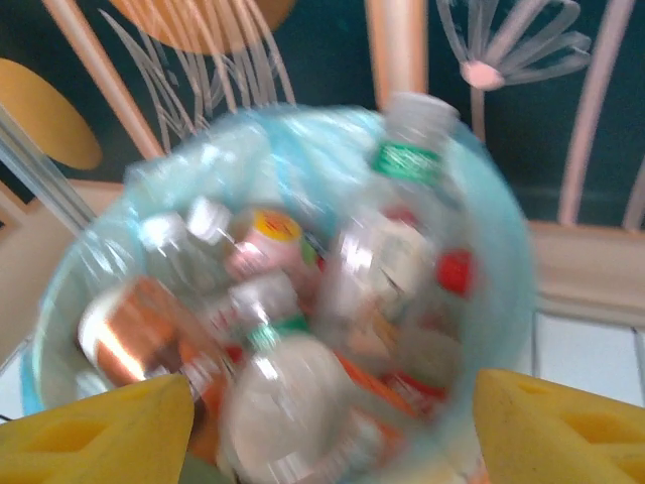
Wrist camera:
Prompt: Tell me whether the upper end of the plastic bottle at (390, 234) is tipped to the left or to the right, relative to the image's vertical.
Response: right

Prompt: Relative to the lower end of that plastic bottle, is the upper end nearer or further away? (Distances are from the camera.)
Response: further away

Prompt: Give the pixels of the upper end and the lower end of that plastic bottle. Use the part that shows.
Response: (422, 94) and (359, 369)

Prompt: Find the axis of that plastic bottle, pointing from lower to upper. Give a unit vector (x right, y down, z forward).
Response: (0.24, -0.96, 0.15)

